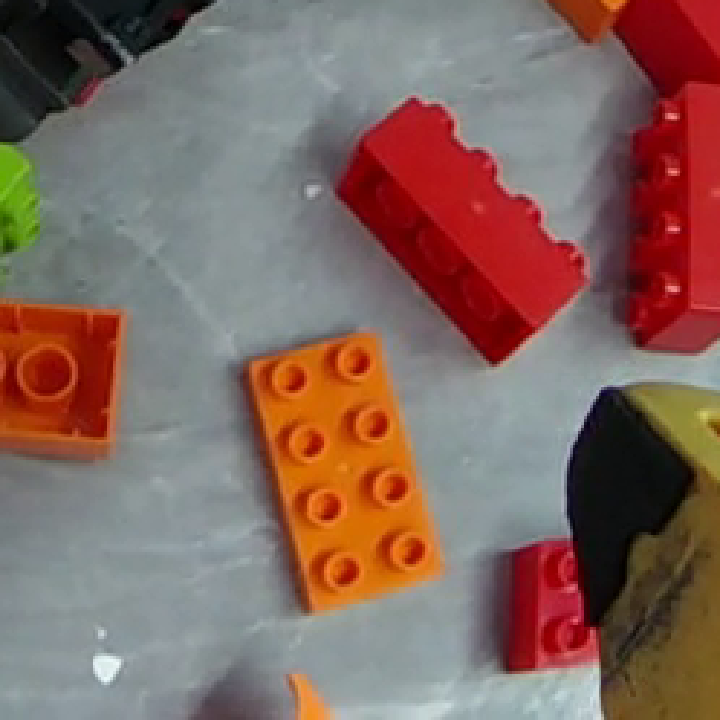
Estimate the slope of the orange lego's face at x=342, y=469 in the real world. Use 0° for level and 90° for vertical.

2°

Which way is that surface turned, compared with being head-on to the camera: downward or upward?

upward

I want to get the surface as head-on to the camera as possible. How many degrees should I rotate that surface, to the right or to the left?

turn it 9° to the left

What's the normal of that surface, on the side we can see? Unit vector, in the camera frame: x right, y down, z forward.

x=0.17, y=-0.25, z=-0.95

